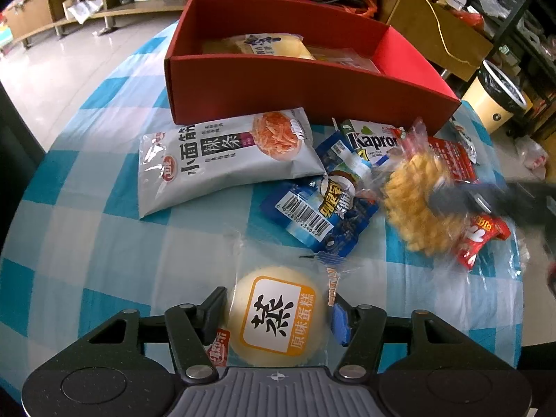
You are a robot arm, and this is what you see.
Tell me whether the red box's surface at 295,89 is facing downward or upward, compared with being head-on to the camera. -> downward
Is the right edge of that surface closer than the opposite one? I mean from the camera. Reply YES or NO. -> NO
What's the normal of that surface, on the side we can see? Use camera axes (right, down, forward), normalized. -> [0.15, 0.89, -0.44]
